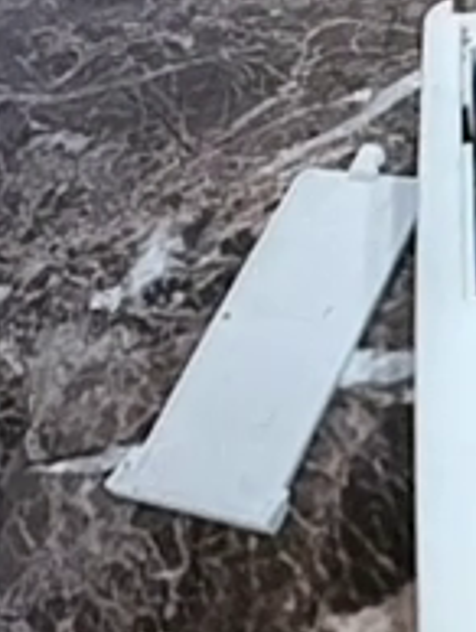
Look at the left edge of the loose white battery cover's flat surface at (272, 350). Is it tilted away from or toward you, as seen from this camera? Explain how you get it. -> Normal (right, down, forward): (-0.36, -0.63, -0.69)
Result: away
